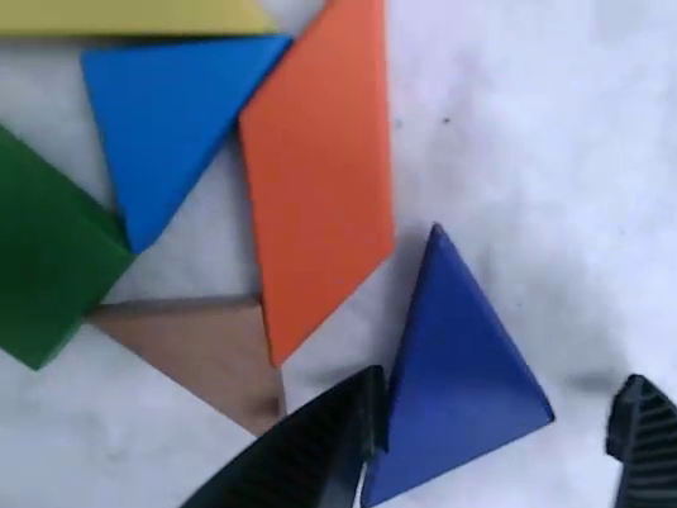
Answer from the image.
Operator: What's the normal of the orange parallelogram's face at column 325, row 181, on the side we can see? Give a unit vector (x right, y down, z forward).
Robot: (-0.14, 0.31, -0.94)
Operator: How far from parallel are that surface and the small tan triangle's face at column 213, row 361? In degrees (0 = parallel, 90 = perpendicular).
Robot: 6°.
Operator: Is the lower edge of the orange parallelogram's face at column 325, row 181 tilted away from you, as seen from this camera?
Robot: Yes.
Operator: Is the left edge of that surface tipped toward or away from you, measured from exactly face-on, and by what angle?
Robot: Away from me by 10°.
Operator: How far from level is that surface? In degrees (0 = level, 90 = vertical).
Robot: 2°.
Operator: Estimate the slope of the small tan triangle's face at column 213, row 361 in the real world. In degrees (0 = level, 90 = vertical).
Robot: 5°.
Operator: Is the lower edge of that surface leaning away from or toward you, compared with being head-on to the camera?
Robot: Away from me.
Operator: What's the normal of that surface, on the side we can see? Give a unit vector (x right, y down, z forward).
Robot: (-0.05, 0.27, -0.96)
